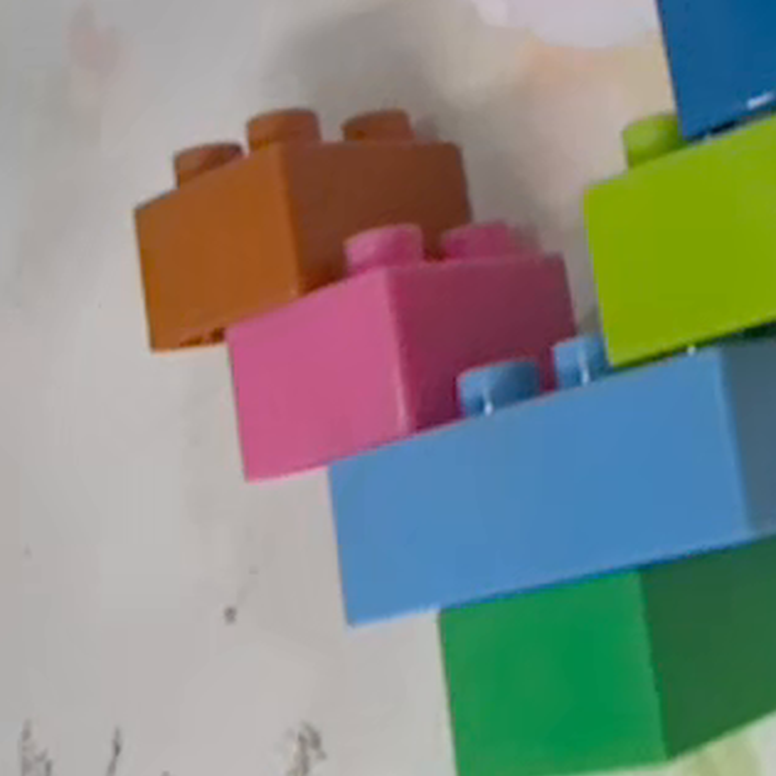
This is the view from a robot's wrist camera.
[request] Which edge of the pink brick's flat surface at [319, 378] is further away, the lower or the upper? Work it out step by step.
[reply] Normal (right, down, forward): (-0.74, 0.16, -0.66)
Result: Lower
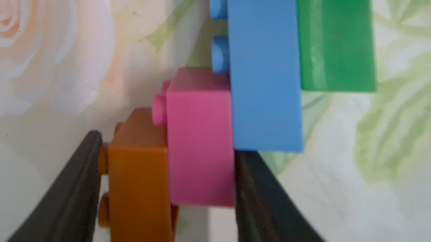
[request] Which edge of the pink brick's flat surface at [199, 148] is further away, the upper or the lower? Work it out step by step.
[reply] Normal (right, down, forward): (-0.03, 0.38, -0.93)
Result: Lower
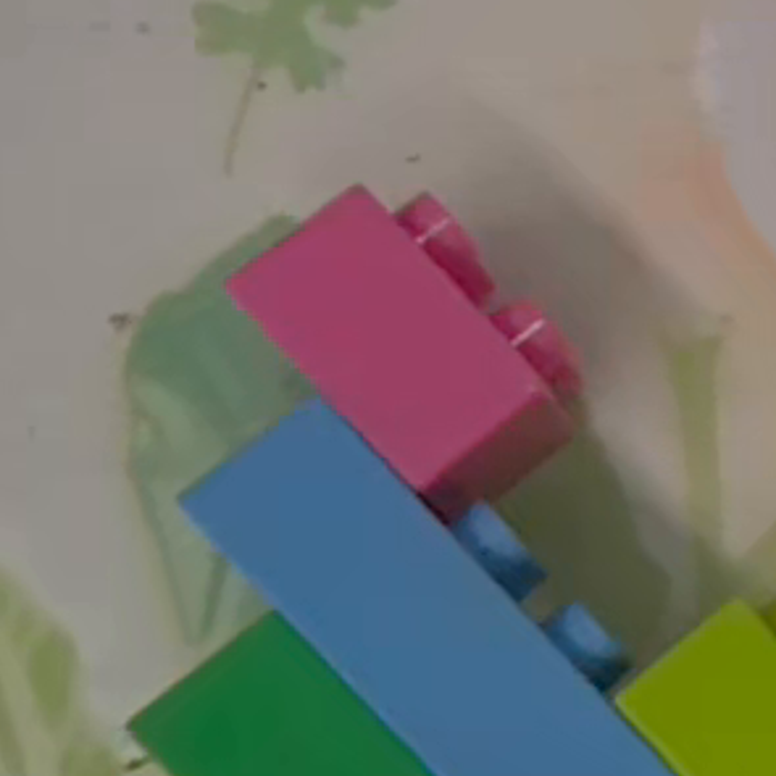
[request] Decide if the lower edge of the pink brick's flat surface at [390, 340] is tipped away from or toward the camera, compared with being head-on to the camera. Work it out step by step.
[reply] Normal (right, down, forward): (-0.12, -0.23, -0.97)
Result: Toward
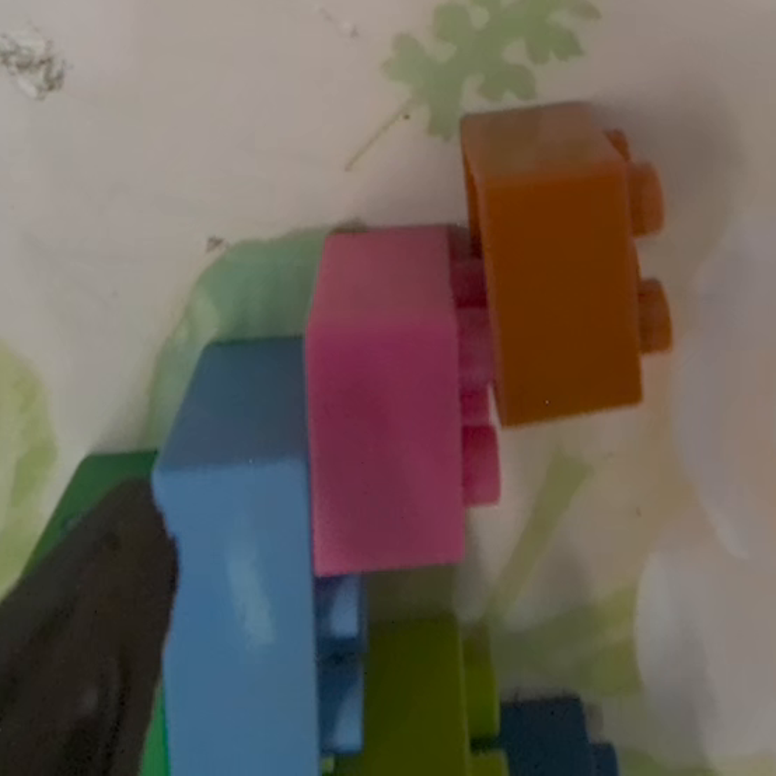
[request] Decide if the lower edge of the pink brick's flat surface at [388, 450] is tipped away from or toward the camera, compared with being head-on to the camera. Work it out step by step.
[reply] Normal (right, down, forward): (-0.04, 0.47, -0.88)
Result: Away
